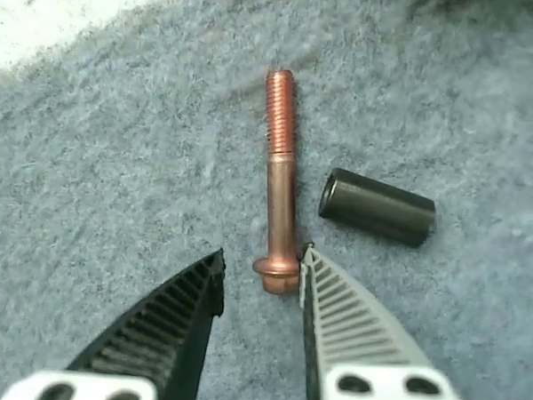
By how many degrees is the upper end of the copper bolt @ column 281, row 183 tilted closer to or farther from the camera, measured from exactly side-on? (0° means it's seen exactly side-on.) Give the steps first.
Ends: upper column 281, row 70; lower column 281, row 294
Axis, lower to upper (right, down, forward): (0.00, -1.00, -0.07)
Result: 2° closer
